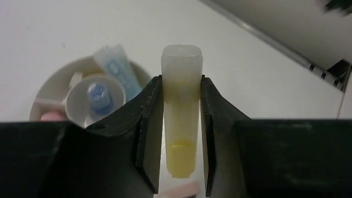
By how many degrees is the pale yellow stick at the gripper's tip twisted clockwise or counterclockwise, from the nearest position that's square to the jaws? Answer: 2 degrees clockwise
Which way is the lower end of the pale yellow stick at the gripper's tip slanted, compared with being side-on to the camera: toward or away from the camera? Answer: Away
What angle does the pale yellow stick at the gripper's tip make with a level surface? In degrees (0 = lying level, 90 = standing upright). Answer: 58 degrees
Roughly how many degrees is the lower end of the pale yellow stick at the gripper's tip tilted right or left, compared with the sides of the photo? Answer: 0 degrees
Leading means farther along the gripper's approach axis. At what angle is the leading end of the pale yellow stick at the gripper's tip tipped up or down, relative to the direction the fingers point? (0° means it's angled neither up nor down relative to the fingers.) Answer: 67 degrees up
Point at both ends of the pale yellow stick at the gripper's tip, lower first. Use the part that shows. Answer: <182, 178> and <181, 45>
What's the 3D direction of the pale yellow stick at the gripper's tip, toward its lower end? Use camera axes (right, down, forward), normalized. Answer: (0.02, 0.80, 0.60)
